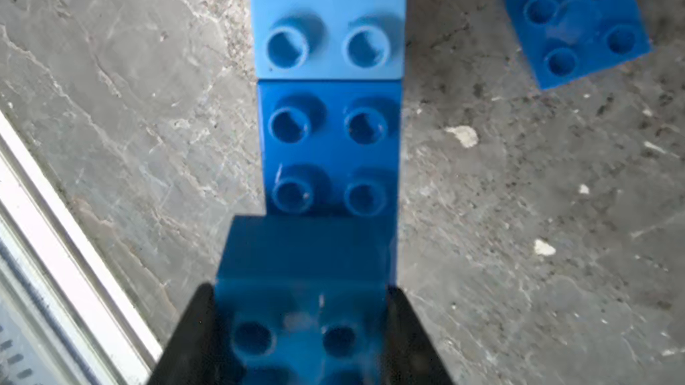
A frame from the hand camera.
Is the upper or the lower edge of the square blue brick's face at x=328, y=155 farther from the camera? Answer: lower
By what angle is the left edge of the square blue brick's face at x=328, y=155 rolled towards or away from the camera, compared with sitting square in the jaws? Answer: away by 5 degrees
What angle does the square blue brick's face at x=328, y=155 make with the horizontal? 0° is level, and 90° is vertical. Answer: 10 degrees
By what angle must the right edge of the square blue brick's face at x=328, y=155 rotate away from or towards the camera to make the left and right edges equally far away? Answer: turn it away from the camera by 4 degrees
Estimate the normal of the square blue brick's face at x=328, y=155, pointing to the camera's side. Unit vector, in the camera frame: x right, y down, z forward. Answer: x=-0.03, y=0.51, z=-0.86
